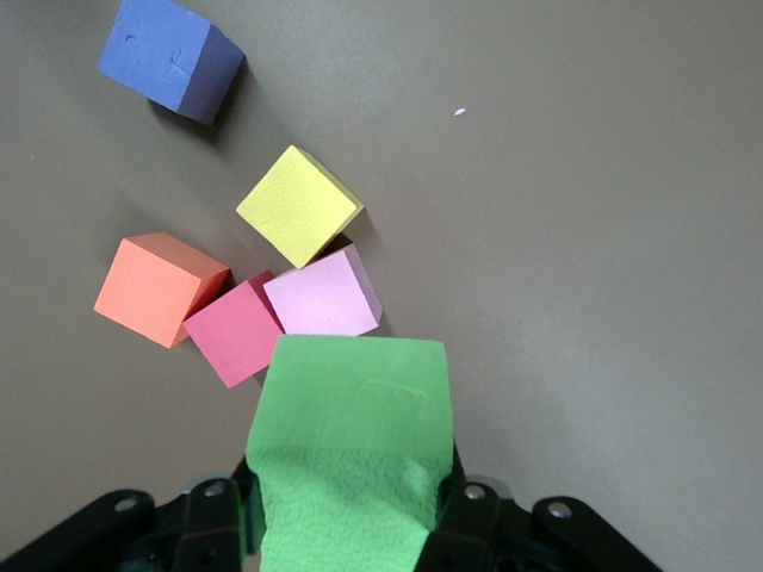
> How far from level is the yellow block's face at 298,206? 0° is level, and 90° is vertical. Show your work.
Normal (right, down, forward): (-0.05, 0.18, -0.98)
Up: (-0.05, 0.17, -0.98)
Result: 1 degree
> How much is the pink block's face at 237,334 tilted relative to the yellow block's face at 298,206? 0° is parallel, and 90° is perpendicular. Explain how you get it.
Normal (right, down, forward): (-0.04, 0.19, -0.98)
Other normal: (-0.05, 0.18, -0.98)
Result: 1 degree
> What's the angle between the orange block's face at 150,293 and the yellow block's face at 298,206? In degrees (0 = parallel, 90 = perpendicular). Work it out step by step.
Normal (right, down, forward): (-0.02, 0.18, -0.98)
Other normal: (-0.05, 0.18, -0.98)
Result: 2 degrees
